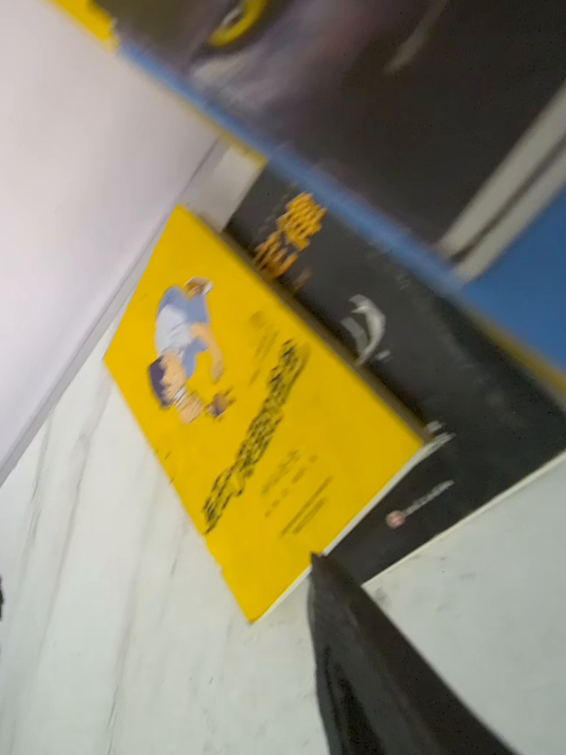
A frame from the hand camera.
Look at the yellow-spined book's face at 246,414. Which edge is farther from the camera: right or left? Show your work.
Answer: Normal (right, down, forward): (-0.57, 0.02, -0.82)
Result: left
